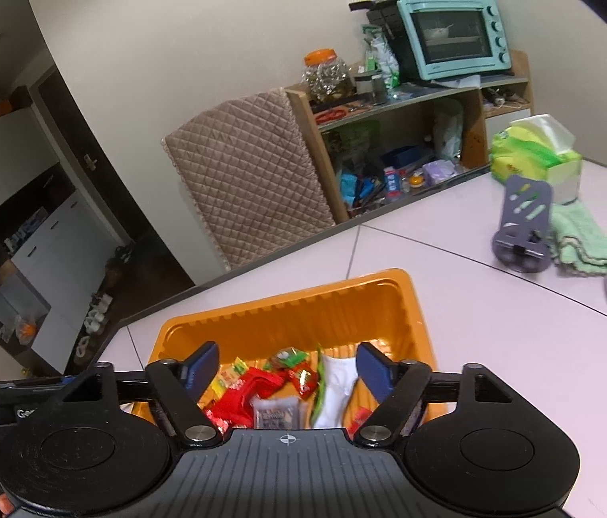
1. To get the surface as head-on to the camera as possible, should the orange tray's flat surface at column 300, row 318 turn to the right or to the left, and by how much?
Turn it 9° right.
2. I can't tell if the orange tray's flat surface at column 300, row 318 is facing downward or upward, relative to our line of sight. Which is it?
Down.
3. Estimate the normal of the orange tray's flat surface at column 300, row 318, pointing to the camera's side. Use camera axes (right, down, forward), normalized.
(-0.11, 0.43, -0.90)
